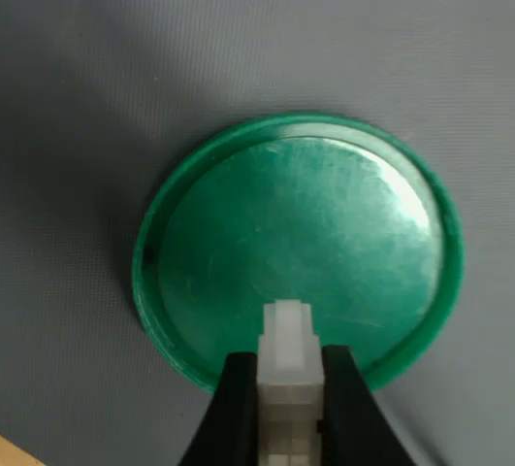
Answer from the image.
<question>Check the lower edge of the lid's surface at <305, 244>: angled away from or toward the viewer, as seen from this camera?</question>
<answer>away</answer>
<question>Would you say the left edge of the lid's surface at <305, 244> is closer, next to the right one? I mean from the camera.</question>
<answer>yep</answer>
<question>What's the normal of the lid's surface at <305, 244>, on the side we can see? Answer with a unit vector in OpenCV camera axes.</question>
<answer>[0.07, 0.41, -0.91]</answer>
